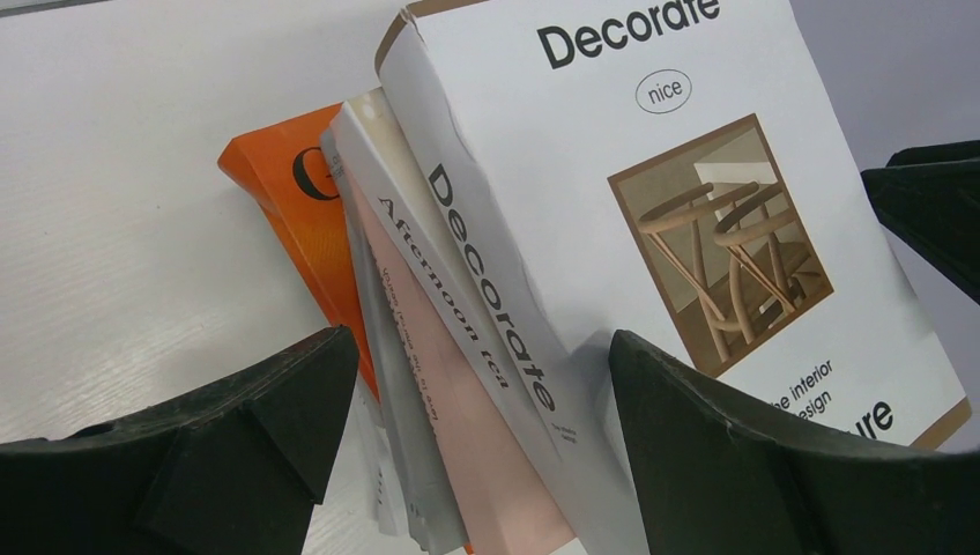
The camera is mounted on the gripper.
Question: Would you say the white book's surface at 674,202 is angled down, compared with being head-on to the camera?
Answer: no

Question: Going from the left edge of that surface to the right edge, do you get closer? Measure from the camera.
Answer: no

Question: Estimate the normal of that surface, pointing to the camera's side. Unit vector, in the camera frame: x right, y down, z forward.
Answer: (0.30, -0.15, -0.94)

